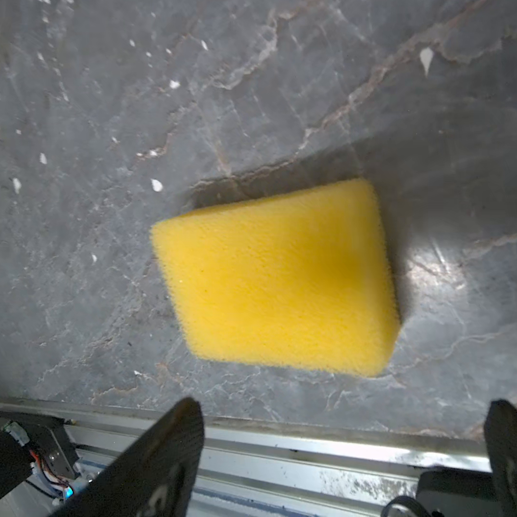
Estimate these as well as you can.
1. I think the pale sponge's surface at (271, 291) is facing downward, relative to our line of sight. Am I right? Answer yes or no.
yes
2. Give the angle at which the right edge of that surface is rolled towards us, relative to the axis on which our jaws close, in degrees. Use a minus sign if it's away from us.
23
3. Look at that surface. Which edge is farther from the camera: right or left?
left
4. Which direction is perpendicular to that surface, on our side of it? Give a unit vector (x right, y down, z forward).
(-0.60, 0.36, -0.72)
